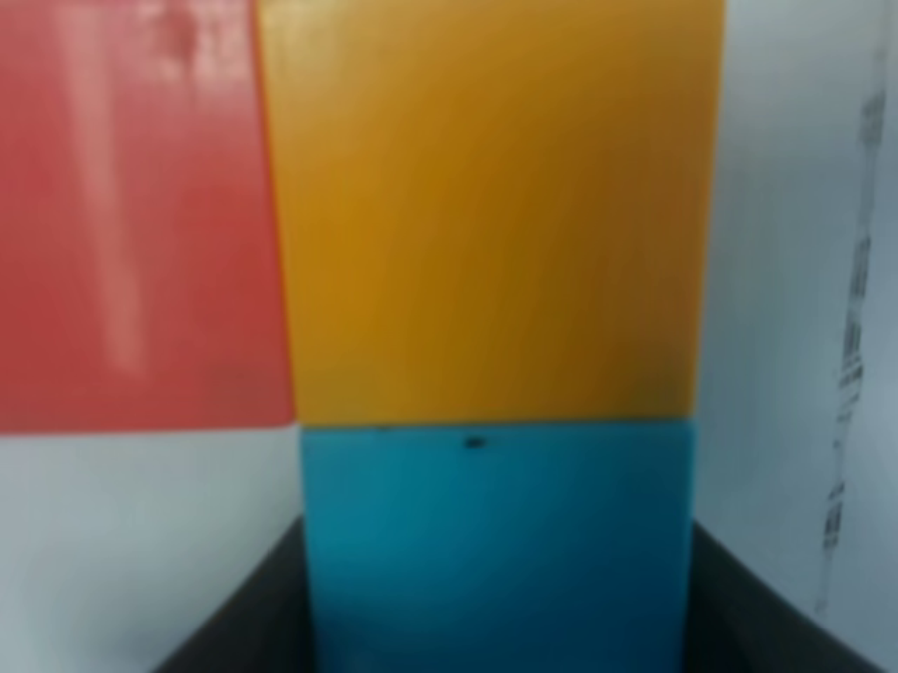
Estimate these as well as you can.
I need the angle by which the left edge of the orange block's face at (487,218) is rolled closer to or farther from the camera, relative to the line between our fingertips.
Farther by 1 degree
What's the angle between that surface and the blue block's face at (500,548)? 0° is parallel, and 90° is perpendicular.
2 degrees
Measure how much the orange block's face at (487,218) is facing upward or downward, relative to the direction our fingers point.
Up by 7 degrees
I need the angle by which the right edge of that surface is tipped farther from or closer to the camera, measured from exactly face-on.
Farther by 4 degrees
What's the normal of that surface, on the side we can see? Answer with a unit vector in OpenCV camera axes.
(0.02, 0.27, -0.96)
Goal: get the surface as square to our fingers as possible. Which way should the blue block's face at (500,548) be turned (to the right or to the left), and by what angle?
Turn it right by 2 degrees
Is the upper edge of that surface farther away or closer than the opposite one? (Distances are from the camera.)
Closer
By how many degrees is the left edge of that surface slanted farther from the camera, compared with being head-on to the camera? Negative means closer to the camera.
-4
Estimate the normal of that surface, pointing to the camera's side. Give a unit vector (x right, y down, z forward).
(0.00, 0.29, -0.96)
